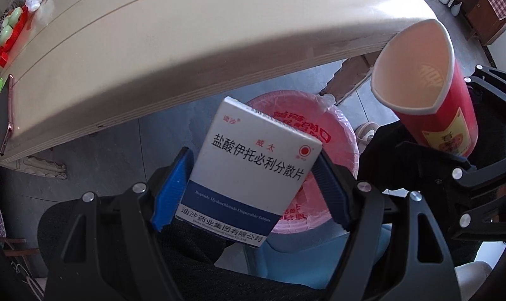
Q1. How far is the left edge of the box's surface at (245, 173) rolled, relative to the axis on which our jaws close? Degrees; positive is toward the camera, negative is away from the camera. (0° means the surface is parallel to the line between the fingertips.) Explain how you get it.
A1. Normal (right, down, forward): x=-0.01, y=0.28, z=-0.96
Line between the fingertips: x=1.00, y=0.00, z=0.01
Result: -1

